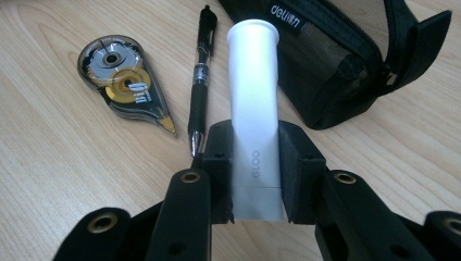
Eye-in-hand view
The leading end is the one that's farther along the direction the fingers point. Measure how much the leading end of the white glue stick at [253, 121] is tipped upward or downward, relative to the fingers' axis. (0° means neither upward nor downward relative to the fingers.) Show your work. Ends: upper [248, 20]; lower [258, 220]
Axis, lower to upper (right, down, forward): x=-0.02, y=-0.97, z=0.24
Fingers: x=-0.01, y=-0.31, z=0.95
Result: 58° up.
